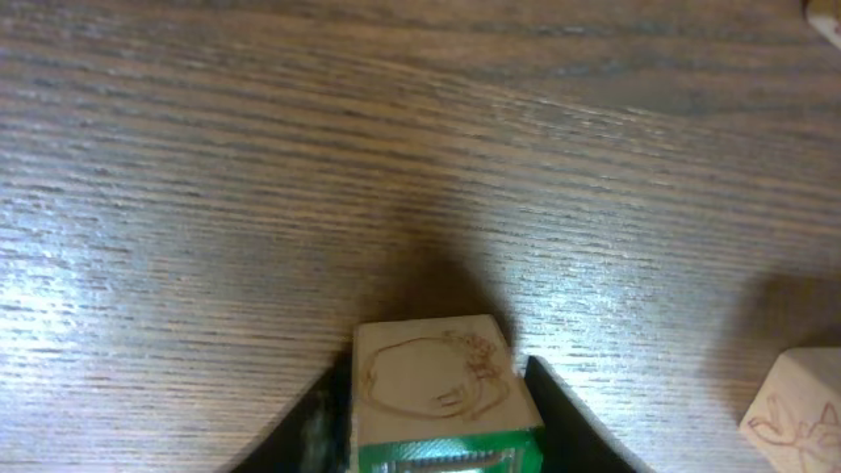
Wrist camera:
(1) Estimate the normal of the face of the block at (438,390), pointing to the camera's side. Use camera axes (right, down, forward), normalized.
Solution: x=0.01, y=-0.82, z=-0.57
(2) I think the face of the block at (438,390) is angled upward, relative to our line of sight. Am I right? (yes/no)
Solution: Yes
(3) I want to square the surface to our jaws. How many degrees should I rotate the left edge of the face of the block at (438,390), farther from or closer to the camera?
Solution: 0 degrees
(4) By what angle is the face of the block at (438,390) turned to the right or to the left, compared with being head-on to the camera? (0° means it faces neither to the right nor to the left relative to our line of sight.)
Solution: To the right by 2 degrees
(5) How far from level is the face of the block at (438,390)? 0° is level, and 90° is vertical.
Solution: 80 degrees
